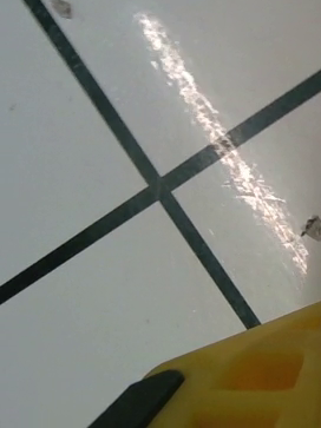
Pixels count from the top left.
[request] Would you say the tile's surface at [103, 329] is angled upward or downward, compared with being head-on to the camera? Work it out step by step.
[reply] Normal (right, down, forward): (-0.52, 0.29, -0.81)
Result: Down
